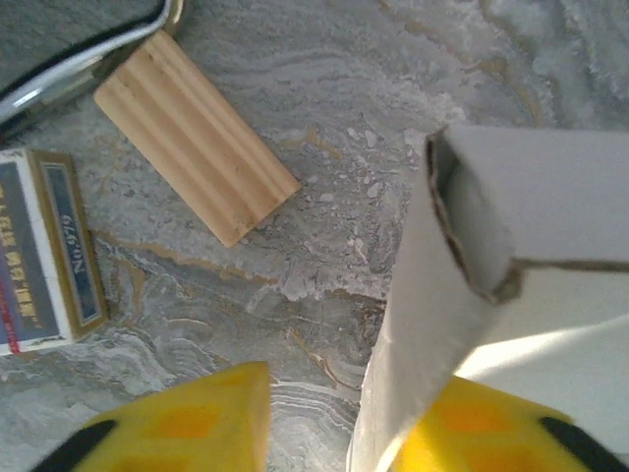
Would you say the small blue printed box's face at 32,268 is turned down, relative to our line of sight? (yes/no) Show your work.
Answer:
Normal (right, down, forward): (0.01, 0.12, -0.99)
Result: Yes.
